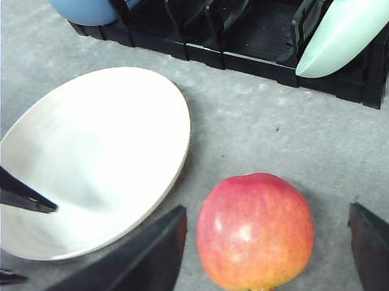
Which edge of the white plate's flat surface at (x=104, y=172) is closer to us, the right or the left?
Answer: right
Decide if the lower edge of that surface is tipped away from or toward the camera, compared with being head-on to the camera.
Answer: toward
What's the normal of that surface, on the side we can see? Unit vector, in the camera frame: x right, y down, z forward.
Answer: [-0.37, -0.53, -0.76]
